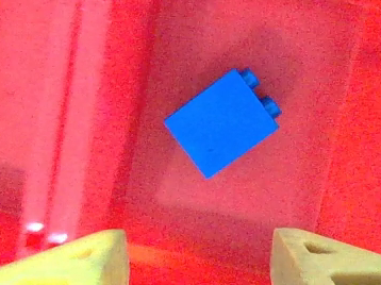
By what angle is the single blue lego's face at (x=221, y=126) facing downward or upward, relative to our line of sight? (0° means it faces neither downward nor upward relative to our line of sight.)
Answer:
7° down
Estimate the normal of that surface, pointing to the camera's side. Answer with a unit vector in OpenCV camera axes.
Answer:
x=-0.10, y=0.15, z=-0.98
